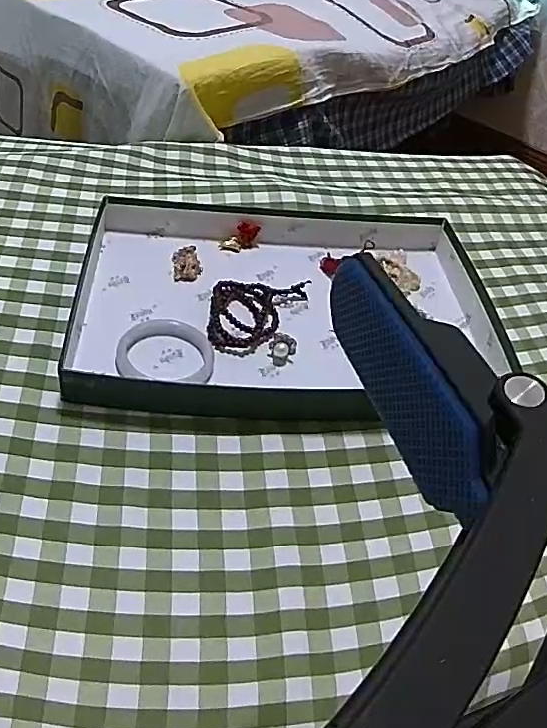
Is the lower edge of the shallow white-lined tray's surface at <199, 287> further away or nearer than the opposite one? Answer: nearer
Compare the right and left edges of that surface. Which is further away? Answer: right
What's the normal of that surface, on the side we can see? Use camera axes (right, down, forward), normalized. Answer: (0.20, -0.66, -0.72)
